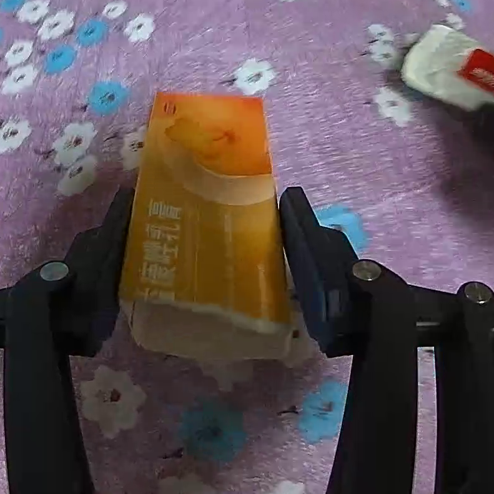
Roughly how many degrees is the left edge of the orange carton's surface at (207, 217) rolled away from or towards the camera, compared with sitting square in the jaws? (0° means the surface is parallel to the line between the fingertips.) towards by 8°
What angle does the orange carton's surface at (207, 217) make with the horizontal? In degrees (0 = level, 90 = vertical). 8°
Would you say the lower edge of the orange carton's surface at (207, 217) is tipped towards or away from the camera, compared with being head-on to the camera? towards
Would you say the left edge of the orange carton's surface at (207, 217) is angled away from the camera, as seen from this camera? no
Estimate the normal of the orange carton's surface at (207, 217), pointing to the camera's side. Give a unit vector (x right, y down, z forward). (0.23, -0.42, -0.88)
